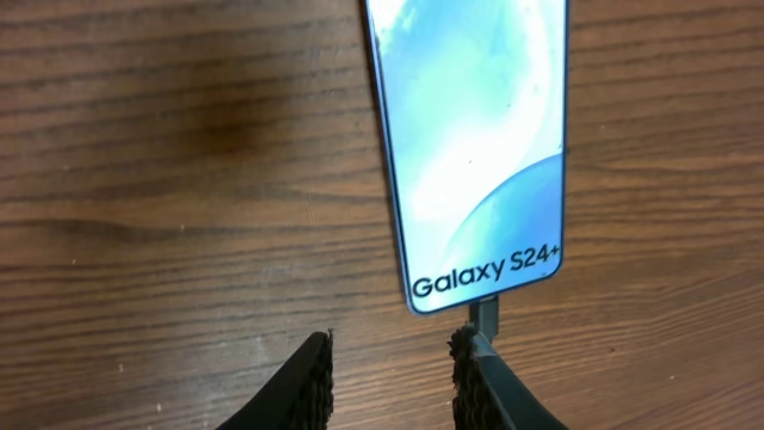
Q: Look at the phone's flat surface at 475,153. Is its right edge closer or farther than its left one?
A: Farther
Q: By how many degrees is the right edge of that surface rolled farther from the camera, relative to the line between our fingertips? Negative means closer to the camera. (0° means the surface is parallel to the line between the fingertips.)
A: 15
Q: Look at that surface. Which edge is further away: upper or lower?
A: Lower
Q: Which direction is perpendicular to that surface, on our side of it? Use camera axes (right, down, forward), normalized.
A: x=0.25, y=0.30, z=-0.92
